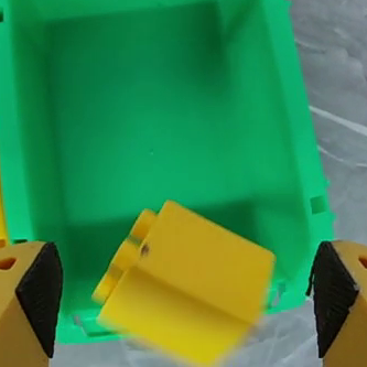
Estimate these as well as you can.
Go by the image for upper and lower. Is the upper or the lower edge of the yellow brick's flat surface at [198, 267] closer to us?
The lower edge.
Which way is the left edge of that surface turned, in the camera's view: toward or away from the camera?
Toward the camera.
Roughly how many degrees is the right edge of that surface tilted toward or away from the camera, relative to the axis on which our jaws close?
Away from the camera by 14 degrees.
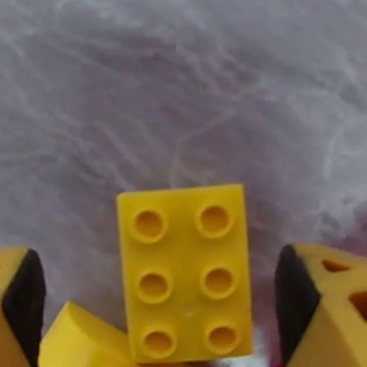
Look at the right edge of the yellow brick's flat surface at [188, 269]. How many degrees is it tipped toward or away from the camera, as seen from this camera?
0 degrees.
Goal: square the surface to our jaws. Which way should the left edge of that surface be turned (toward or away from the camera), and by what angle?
Turn it toward the camera by 3 degrees.
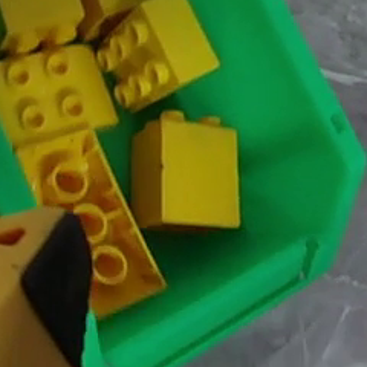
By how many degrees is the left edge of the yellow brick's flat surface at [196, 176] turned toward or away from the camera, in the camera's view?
Toward the camera by 27 degrees.
